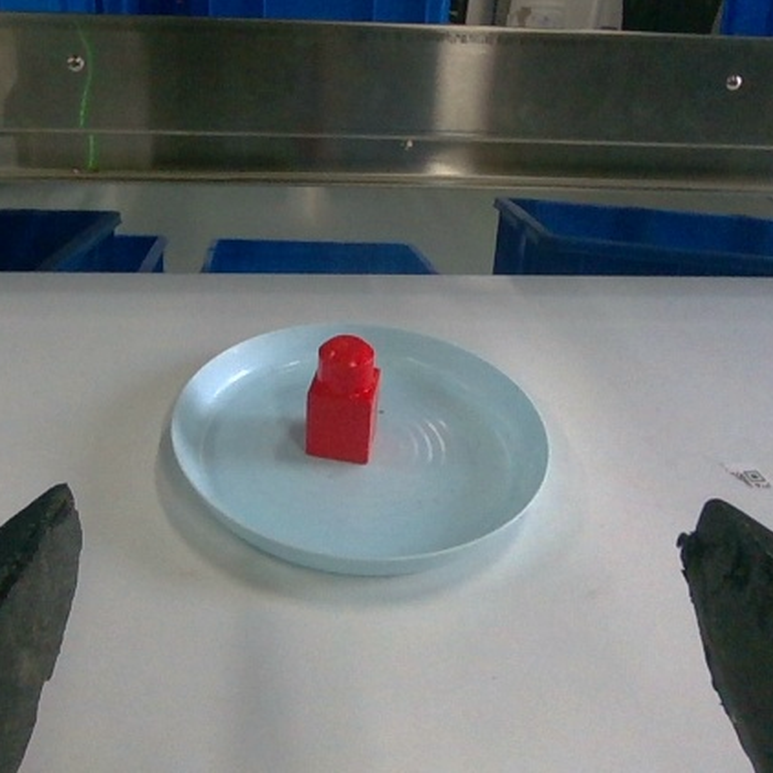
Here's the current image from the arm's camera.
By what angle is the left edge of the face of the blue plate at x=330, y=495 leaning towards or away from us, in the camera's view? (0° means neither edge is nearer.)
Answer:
4° towards
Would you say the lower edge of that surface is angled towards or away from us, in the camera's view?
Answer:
towards
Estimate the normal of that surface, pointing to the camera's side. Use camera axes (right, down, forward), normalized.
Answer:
x=0.09, y=-0.80, z=-0.59
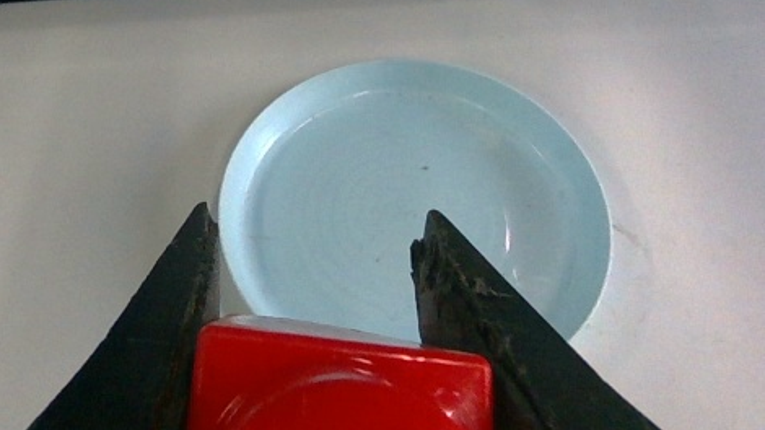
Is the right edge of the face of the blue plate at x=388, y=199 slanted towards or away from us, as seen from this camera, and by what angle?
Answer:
3° away
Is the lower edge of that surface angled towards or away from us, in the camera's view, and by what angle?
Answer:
32° towards
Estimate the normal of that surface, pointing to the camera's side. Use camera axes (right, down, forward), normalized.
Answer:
x=0.03, y=-0.52, z=-0.86
